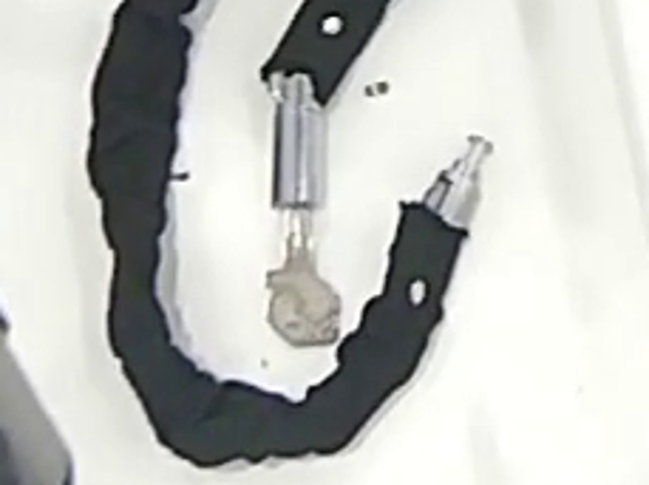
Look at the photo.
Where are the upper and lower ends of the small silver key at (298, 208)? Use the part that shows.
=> (296, 74) and (299, 348)
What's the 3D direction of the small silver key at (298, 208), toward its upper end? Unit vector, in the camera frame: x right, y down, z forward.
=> [-0.05, -0.99, 0.12]
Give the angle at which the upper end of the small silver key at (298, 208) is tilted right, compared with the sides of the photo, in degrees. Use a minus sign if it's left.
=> -1
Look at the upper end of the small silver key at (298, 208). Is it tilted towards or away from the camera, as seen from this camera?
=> Away.
